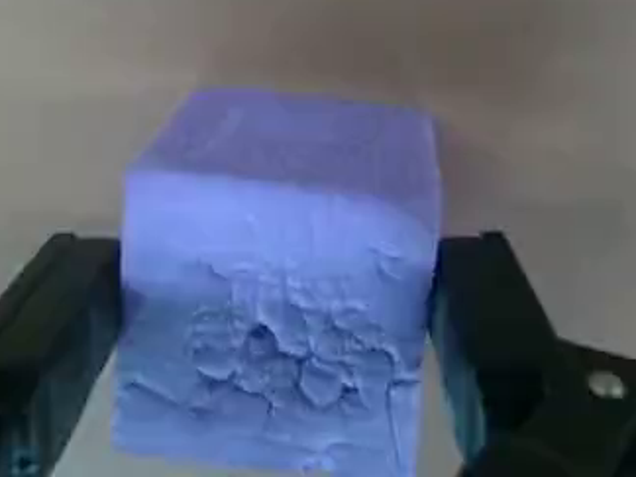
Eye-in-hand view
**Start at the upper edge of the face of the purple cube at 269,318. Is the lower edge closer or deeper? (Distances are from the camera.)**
deeper

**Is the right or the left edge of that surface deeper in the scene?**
the left edge

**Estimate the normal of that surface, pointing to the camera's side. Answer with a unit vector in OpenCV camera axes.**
x=-0.09, y=0.42, z=-0.90

